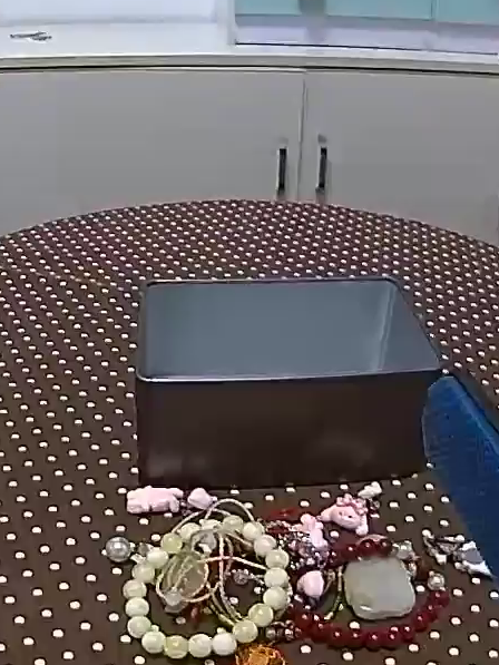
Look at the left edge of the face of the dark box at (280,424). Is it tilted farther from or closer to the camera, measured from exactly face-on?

closer to the camera

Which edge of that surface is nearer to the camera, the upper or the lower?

the upper edge

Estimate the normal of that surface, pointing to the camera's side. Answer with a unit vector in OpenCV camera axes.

x=0.11, y=0.53, z=-0.84

